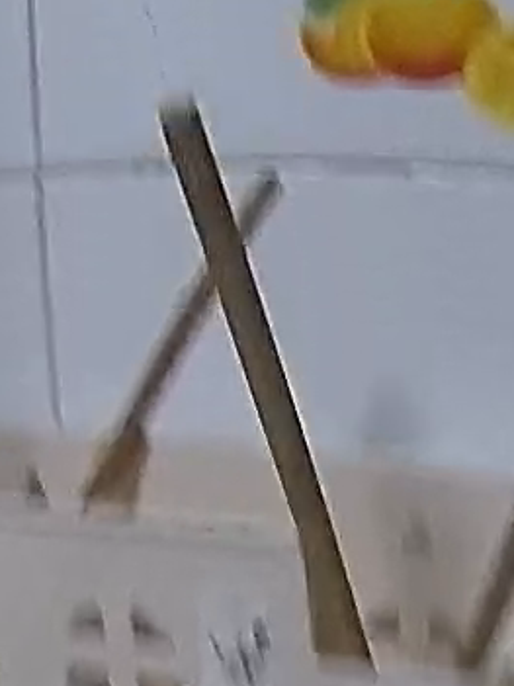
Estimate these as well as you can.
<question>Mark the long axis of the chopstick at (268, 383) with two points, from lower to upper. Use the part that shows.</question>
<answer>(355, 668) and (174, 103)</answer>
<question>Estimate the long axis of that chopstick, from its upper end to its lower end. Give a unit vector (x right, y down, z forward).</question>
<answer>x=0.28, y=0.91, z=0.30</answer>
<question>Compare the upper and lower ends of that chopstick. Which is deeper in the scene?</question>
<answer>Lower</answer>
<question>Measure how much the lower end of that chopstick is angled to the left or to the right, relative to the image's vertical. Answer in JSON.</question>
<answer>{"direction": "right", "degrees": 18}</answer>
